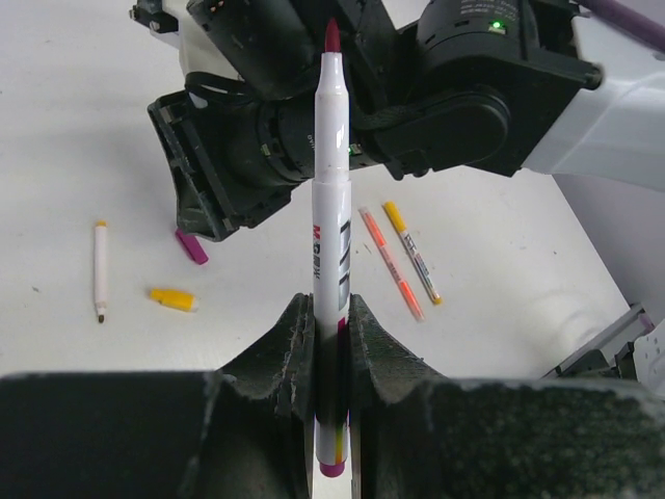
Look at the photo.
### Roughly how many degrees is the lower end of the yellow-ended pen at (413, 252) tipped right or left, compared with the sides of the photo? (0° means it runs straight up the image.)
Right by 27°.

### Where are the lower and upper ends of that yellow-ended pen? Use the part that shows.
(439, 304) and (387, 201)

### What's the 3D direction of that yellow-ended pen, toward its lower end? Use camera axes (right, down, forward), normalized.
[0.41, 0.89, -0.20]

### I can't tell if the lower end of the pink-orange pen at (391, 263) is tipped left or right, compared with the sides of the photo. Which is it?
Right.

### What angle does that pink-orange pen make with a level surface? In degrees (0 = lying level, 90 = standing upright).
1°.

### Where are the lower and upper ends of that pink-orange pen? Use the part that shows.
(421, 321) and (362, 207)

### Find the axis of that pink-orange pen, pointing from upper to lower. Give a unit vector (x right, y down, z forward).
[0.44, 0.88, -0.20]

